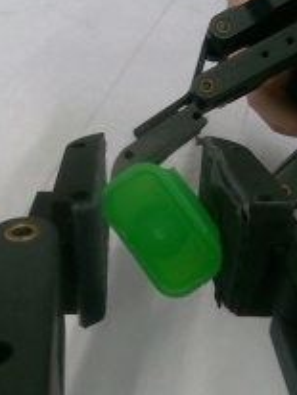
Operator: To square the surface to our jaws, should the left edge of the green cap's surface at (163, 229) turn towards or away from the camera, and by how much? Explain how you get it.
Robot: Normal (right, down, forward): (-0.06, 0.08, -0.99)
Line between the fingertips: (1.00, 0.00, 0.06)
Result: Turn it 7° towards the camera
